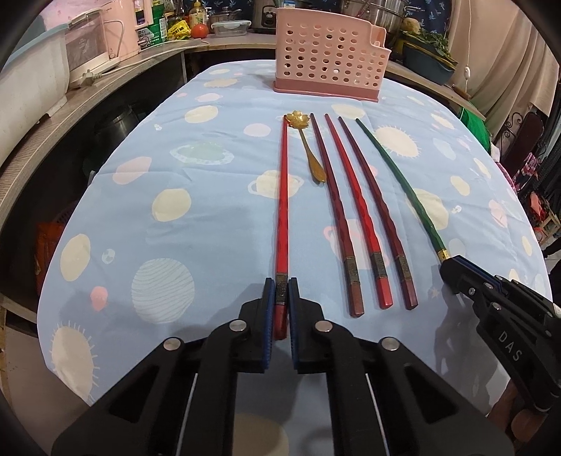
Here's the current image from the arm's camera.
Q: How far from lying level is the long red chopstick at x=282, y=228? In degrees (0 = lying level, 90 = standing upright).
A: 1 degree
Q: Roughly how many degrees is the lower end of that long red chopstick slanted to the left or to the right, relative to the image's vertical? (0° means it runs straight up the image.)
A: to the left by 1 degree
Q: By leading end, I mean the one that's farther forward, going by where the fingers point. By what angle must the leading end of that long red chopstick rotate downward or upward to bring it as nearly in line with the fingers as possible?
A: turn it downward by 41 degrees
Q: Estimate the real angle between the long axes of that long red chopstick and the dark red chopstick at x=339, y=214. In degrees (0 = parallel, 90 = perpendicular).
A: 3 degrees
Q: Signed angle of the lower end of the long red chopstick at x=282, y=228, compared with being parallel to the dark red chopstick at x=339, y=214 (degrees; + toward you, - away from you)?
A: 1
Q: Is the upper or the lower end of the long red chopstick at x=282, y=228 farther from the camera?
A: the upper end
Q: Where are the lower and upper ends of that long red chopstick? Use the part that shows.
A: x=280, y=339 and x=284, y=116
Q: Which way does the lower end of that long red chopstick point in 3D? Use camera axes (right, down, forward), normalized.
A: (-0.02, 0.83, -0.56)
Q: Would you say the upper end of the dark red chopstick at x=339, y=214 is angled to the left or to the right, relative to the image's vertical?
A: to the left
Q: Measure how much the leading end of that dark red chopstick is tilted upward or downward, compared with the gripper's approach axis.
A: upward by 41 degrees
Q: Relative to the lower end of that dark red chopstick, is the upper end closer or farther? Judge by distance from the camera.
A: farther
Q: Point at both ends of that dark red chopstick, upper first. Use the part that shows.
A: x=311, y=113 and x=358, y=316
